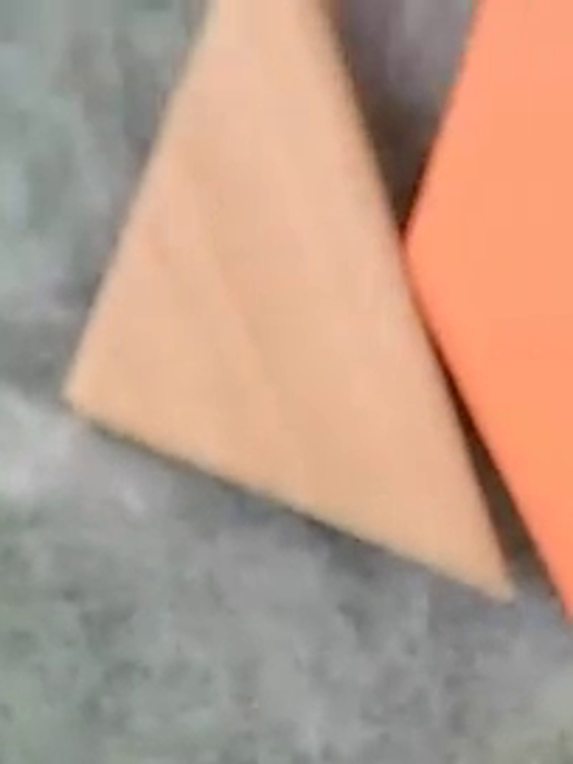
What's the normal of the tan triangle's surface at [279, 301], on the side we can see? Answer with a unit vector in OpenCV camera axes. (-0.05, 0.31, -0.95)
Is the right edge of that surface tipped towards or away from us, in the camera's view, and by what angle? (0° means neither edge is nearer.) Towards us by 3 deg
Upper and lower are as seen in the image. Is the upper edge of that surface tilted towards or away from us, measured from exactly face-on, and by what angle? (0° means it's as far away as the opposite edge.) Towards us by 14 deg
